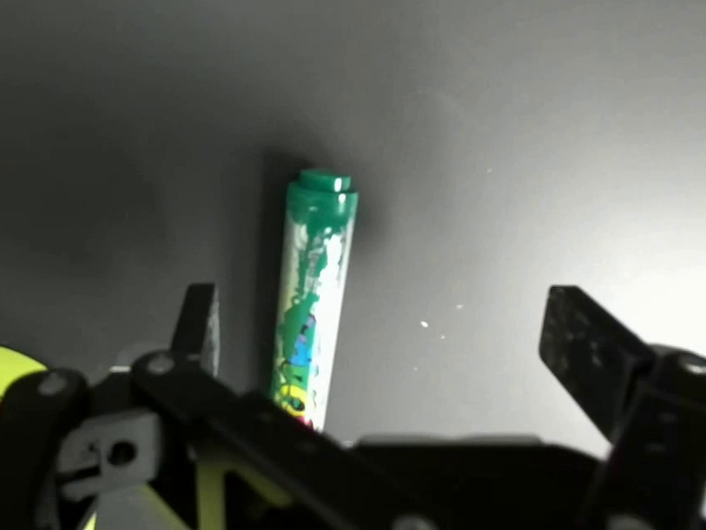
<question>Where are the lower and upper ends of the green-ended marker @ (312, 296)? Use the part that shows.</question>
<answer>(296, 426) and (328, 171)</answer>
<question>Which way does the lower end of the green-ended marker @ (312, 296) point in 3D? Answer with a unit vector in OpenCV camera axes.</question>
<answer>x=-0.13, y=0.95, z=0.30</answer>
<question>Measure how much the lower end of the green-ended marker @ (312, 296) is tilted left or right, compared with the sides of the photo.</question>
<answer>7° left</answer>
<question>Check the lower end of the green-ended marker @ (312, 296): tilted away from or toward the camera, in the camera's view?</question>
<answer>Away from the camera</answer>
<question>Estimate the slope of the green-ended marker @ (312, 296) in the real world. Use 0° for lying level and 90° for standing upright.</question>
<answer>2°</answer>
